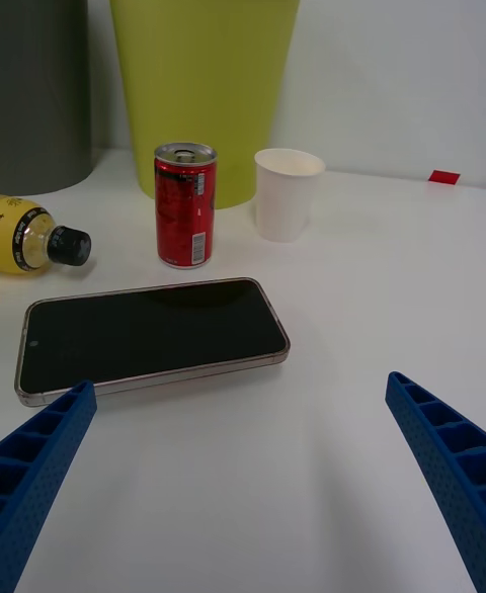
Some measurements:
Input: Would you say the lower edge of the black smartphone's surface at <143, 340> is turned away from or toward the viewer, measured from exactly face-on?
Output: Toward
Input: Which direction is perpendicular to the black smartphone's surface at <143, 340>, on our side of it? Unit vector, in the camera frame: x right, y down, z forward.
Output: [0.06, -0.75, -0.66]
